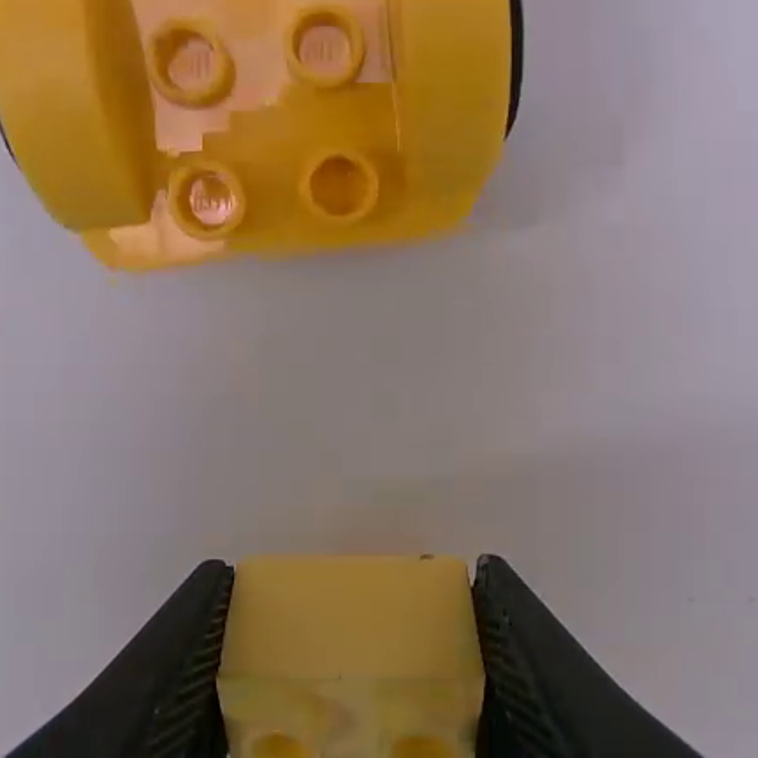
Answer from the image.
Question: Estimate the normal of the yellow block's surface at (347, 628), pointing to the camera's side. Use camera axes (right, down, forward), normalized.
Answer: x=0.02, y=-0.82, z=-0.57

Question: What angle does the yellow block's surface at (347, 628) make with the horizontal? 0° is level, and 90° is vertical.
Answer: 72 degrees.

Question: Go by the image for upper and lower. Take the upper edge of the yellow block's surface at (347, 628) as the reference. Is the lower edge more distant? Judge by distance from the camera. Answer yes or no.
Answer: No.

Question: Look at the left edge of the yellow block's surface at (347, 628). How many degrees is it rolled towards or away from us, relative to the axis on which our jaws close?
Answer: 0 degrees.

